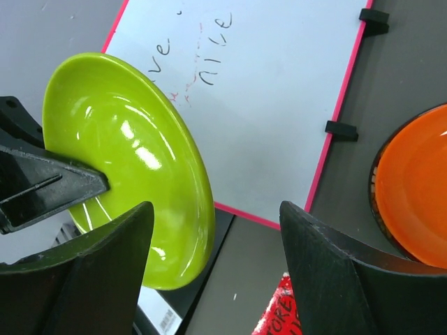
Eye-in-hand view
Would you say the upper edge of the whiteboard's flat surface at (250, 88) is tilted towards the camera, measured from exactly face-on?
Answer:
no
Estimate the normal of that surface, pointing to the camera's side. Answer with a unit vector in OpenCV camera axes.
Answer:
[-0.08, -0.18, -0.98]
